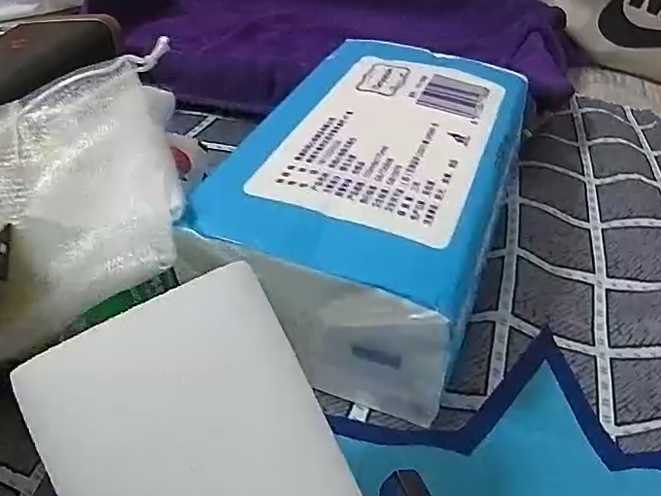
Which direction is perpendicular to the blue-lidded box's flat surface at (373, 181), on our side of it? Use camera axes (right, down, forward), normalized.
(0.02, -0.73, -0.68)
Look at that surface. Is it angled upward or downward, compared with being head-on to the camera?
Upward.
